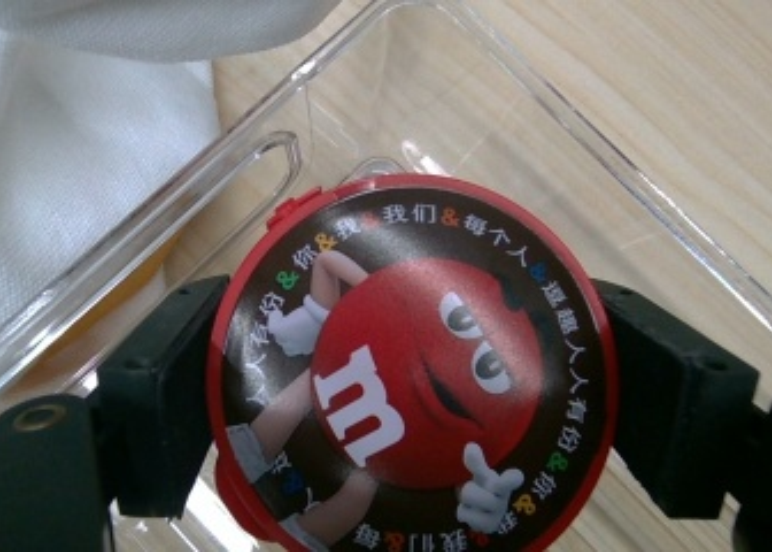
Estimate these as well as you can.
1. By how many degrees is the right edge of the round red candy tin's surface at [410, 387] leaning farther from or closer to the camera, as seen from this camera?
Farther by 6°
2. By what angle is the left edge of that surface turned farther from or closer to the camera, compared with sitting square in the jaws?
Farther by 1°
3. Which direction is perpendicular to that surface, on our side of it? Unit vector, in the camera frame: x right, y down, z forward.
[0.05, -0.08, -1.00]
